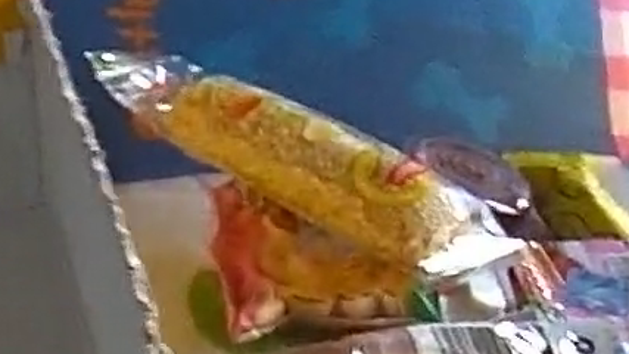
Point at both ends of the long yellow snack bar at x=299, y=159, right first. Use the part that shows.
x=507, y=271 and x=85, y=62

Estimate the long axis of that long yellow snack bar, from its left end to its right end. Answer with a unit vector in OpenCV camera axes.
x=0.82, y=0.42, z=-0.39

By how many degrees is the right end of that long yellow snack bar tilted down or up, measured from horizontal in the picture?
down by 26 degrees

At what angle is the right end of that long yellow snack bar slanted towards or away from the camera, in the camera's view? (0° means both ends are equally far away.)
towards the camera by 25 degrees

